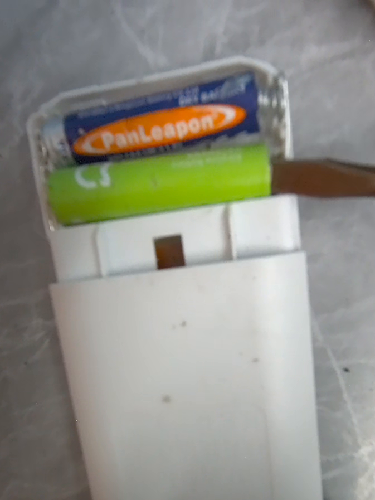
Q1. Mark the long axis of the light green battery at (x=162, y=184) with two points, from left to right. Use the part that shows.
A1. (x=49, y=202) and (x=270, y=168)

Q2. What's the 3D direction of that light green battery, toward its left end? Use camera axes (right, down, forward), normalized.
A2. (-0.98, 0.13, 0.14)

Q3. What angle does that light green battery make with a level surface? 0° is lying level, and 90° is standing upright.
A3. 3°

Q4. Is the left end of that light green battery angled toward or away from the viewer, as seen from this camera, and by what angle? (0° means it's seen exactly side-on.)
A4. away by 11°

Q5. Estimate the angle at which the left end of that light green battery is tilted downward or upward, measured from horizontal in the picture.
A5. down by 9°

